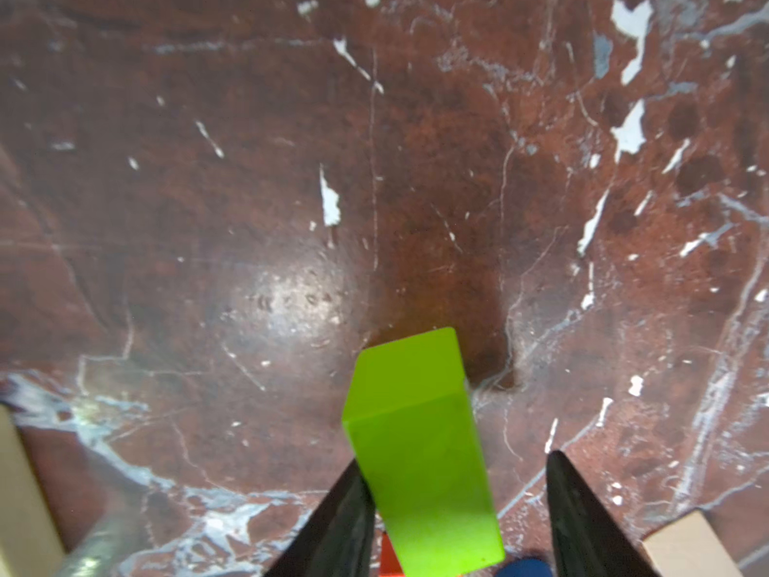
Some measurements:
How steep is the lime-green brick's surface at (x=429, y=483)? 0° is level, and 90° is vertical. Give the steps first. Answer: Normal (right, down, forward): [-0.12, 0.34, -0.93]
Up: [-0.08, 0.36, -0.93]
Result: 2 degrees
